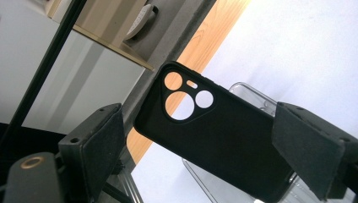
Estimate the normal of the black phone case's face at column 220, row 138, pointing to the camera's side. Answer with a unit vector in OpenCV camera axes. x=-0.08, y=0.11, z=-0.99
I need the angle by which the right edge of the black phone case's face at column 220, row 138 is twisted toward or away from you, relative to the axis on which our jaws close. Toward me by 4 degrees.
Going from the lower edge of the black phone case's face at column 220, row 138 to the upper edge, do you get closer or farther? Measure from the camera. Closer.
